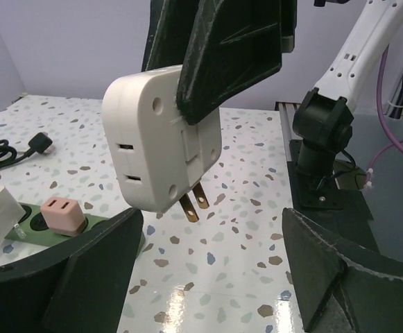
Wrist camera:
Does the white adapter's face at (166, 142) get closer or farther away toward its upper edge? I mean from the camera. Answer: closer
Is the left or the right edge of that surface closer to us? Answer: the left edge
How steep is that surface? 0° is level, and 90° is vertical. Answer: 80°
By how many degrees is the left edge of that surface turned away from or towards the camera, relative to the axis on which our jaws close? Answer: towards the camera by 64°
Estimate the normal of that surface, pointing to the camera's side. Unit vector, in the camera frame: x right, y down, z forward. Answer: x=0.86, y=0.13, z=-0.49
